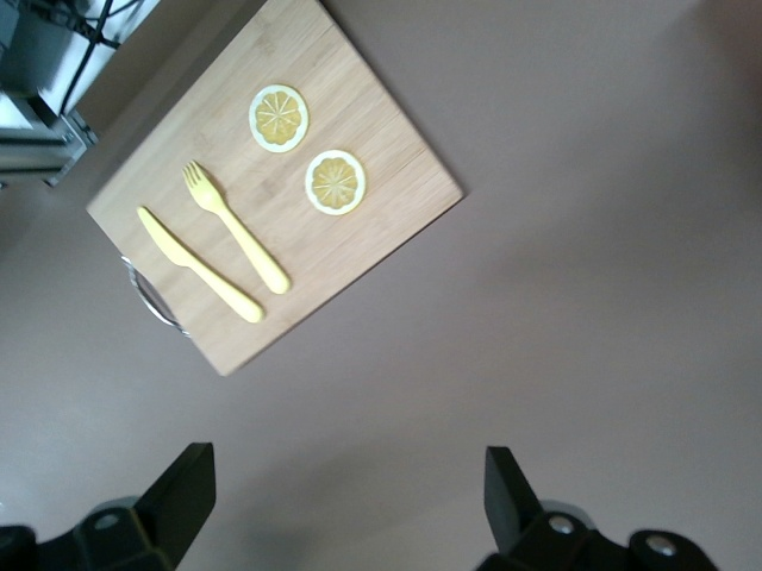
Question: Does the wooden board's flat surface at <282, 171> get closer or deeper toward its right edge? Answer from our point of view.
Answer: closer

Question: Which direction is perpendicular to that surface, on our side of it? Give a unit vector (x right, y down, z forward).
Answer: [-0.21, 0.24, -0.95]

